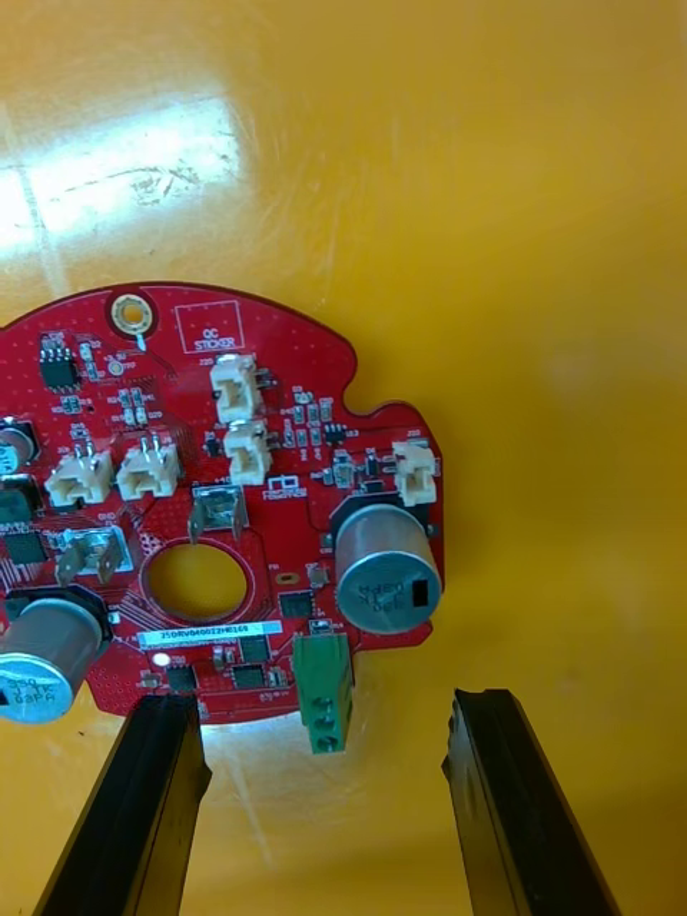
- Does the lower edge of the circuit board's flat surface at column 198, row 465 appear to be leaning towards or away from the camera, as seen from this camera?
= away
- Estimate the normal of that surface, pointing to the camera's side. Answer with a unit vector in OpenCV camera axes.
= [0.06, 0.40, -0.91]
